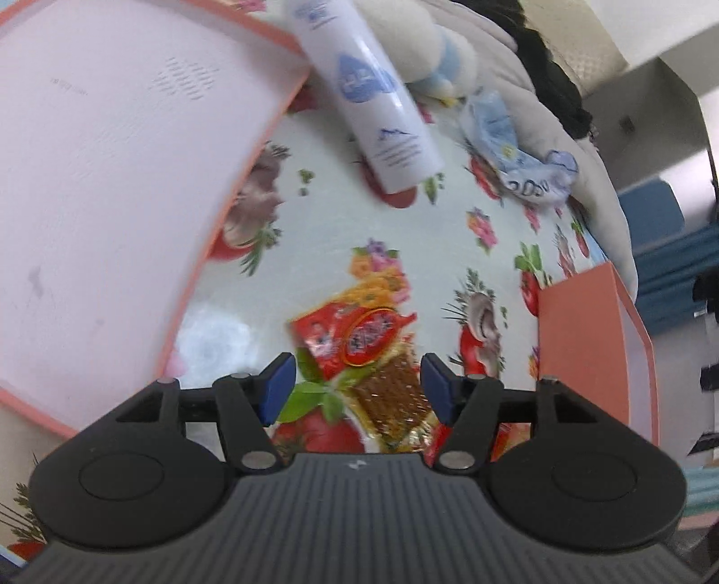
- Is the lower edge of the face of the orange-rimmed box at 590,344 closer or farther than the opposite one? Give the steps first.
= Normal (right, down, forward): (-0.80, -0.48, -0.37)
Result: closer
